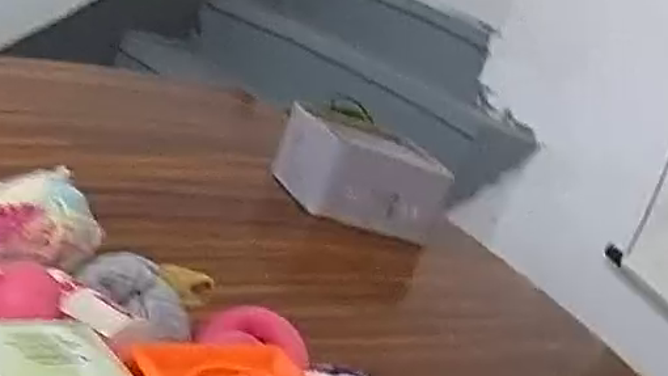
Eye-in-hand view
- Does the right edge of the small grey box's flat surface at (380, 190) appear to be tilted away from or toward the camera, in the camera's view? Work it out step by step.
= Normal (right, down, forward): x=0.44, y=0.31, z=-0.84
Result: away from the camera
